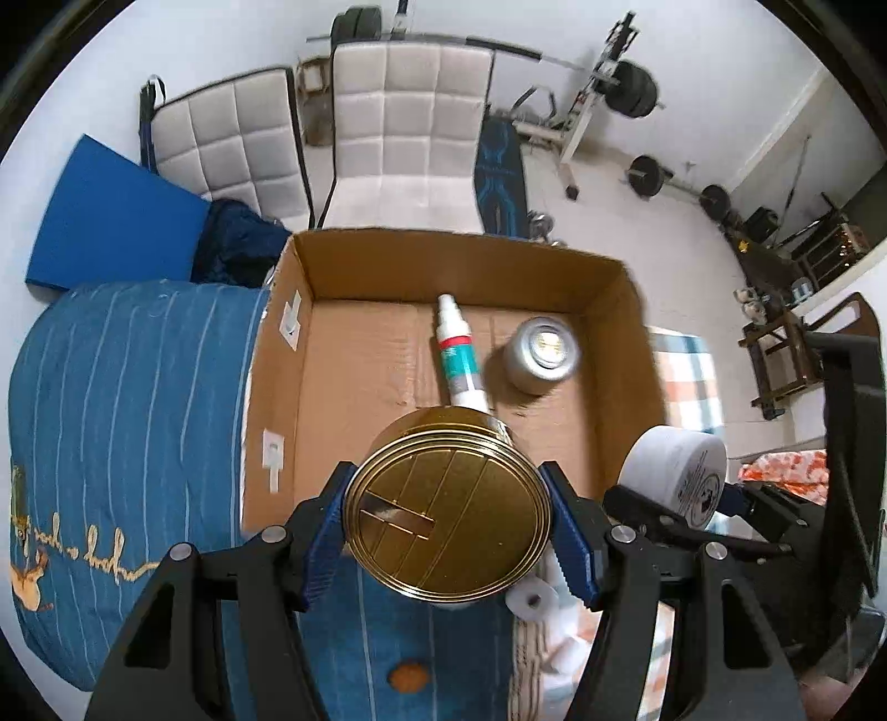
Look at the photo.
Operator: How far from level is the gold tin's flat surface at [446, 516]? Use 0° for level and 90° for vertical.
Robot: 18 deg
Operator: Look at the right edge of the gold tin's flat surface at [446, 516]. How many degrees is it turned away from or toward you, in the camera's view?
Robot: 0 deg
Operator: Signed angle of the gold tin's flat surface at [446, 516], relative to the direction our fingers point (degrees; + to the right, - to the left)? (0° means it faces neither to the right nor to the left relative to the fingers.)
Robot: -1
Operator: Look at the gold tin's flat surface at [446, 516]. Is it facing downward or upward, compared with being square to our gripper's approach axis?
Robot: up
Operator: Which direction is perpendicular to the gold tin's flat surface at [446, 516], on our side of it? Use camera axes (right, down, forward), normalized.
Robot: [-0.01, -0.07, -1.00]
